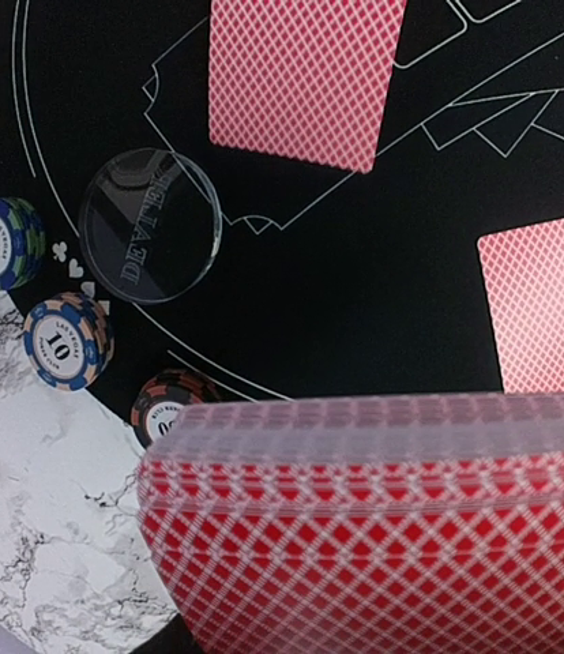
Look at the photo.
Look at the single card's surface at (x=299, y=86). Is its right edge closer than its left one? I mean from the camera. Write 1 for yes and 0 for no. 1
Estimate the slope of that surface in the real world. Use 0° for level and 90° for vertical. 8°
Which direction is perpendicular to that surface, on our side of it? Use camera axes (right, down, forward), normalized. (-0.22, 0.41, -0.88)
